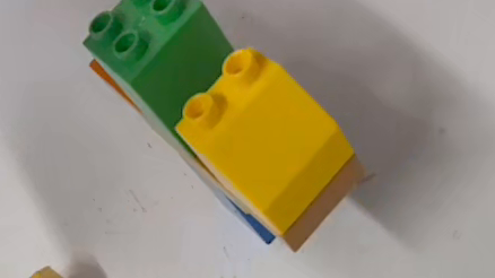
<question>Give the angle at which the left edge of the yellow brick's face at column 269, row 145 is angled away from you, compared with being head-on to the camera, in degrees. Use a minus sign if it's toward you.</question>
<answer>-9</answer>
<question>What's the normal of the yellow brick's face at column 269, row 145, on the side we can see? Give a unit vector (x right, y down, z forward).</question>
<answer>[0.13, 0.00, -0.99]</answer>
